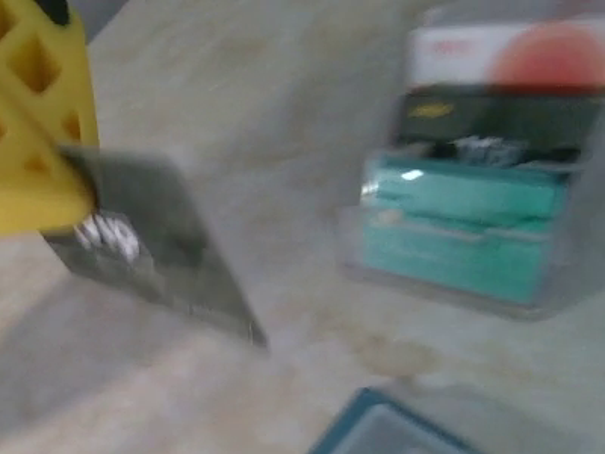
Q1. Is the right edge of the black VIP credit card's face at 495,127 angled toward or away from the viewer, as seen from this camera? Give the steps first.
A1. Normal (right, down, forward): (-0.54, 0.07, -0.84)
Result: toward

